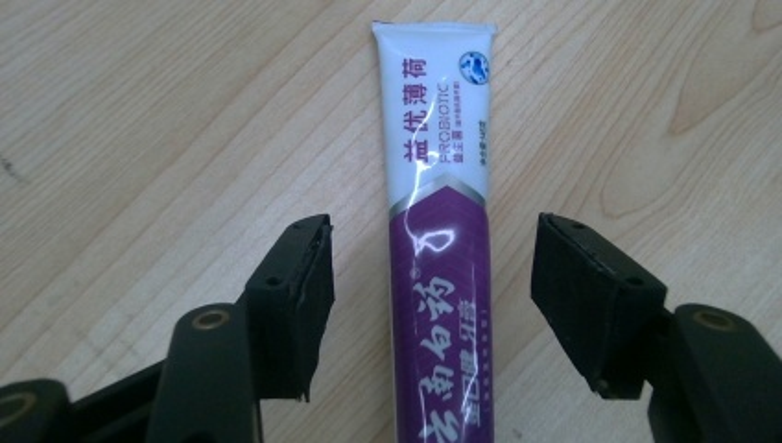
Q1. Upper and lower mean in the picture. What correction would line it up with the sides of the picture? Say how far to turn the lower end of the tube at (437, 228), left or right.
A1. Turn it 2 deg left

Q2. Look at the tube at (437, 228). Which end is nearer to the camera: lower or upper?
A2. The lower end

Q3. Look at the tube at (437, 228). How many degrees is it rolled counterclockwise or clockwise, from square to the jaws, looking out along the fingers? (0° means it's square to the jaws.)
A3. 0 deg

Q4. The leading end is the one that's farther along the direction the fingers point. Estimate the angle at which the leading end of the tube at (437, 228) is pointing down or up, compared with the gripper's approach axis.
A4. 62 deg up

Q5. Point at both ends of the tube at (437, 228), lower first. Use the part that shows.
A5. (442, 442) and (431, 18)

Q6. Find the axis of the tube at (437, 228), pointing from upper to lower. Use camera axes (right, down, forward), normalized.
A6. [0.01, 0.98, -0.18]

